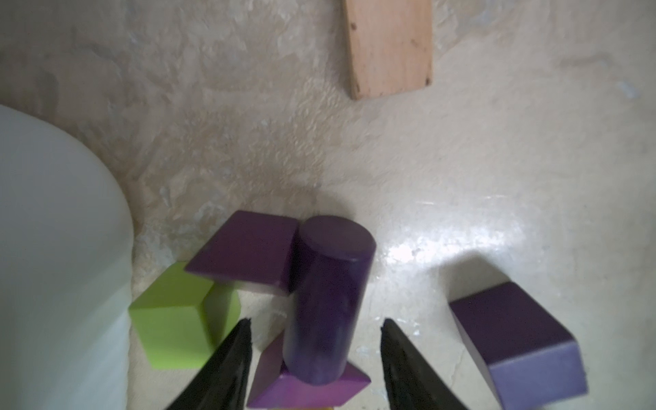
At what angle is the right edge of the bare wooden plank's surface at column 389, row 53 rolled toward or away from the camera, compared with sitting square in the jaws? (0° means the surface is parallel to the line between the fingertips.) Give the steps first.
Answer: Normal (right, down, forward): [-0.01, 0.38, -0.92]
Line between the fingertips: [1.00, -0.01, 0.04]
Result: Toward the camera by 3 degrees
